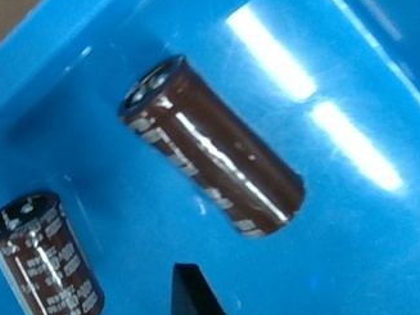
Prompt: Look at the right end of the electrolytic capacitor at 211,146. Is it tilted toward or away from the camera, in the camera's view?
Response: away

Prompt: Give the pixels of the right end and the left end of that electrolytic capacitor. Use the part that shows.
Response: 288,221 and 142,78

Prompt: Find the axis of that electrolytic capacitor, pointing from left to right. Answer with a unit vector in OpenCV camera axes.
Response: (0.64, 0.64, 0.42)

